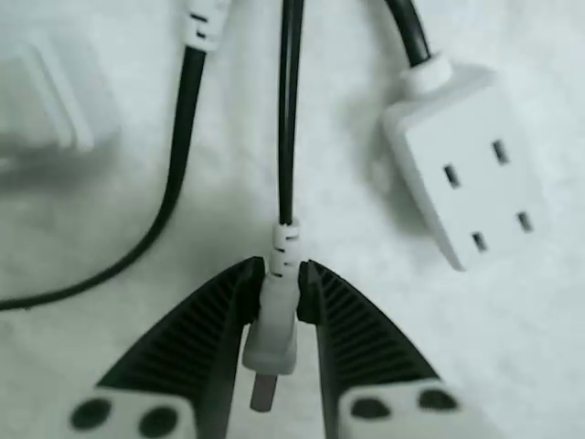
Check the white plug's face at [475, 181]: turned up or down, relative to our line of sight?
down
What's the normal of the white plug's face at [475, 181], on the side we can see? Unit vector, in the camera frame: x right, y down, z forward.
x=-0.01, y=0.47, z=-0.88
